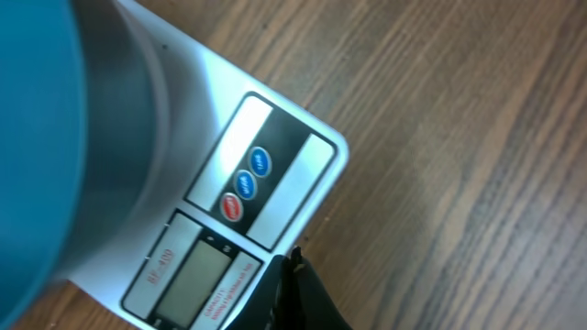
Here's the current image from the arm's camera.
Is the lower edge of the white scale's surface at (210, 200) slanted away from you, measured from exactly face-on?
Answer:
yes
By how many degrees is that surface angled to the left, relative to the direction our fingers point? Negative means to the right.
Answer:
2
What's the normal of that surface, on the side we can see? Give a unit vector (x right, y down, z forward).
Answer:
[-0.04, 0.11, -0.99]
